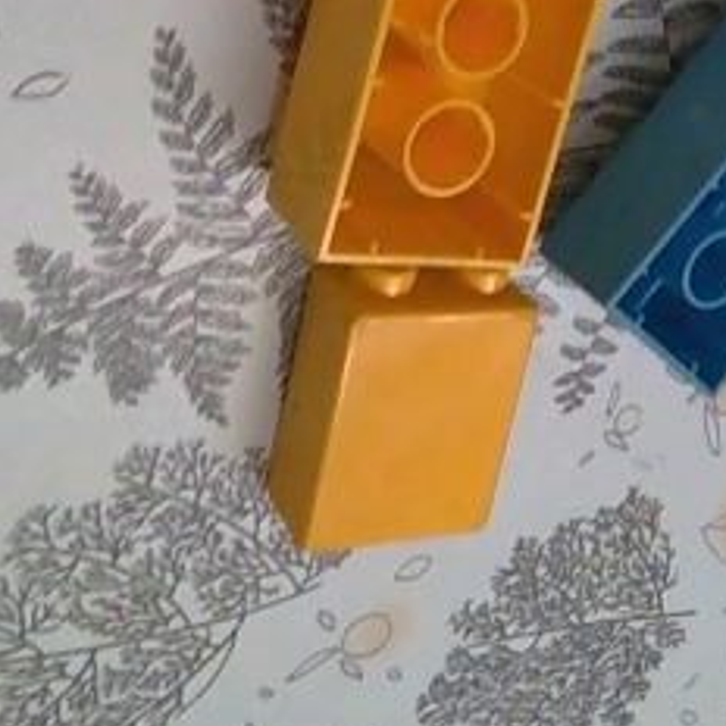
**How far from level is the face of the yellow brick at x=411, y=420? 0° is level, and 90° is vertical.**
0 degrees.

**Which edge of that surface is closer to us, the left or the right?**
The left edge.

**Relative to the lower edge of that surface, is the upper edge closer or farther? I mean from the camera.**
Closer.

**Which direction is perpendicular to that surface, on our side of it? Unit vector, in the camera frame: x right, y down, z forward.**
(0.40, 0.51, -0.76)

